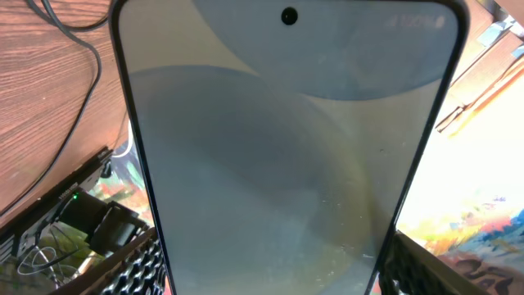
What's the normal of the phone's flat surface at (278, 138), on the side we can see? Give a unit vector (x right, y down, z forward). [-0.04, 0.43, -0.90]
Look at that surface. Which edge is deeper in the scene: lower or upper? lower
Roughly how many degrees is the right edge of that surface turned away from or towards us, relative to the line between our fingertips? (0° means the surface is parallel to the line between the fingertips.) towards by 2°
